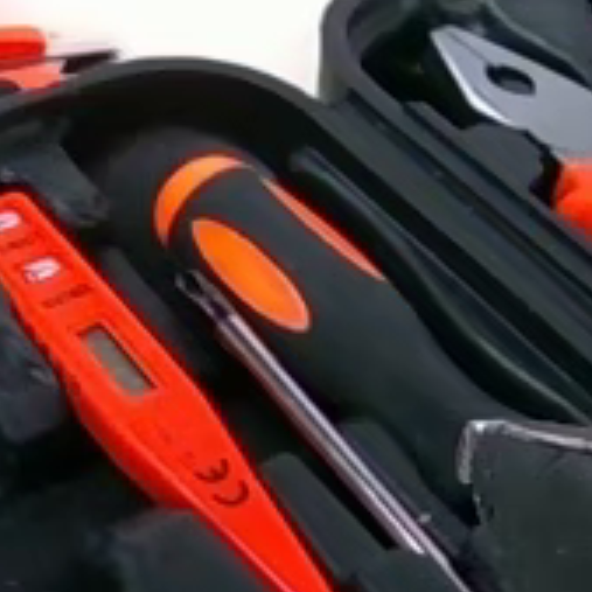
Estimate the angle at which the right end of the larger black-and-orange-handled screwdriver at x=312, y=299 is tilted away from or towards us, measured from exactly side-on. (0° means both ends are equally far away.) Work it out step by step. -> Ends: right x=496, y=466; left x=134, y=139
Axis, left to right (right, down, forward): [0.66, 0.61, -0.44]
Result: towards us by 26 deg
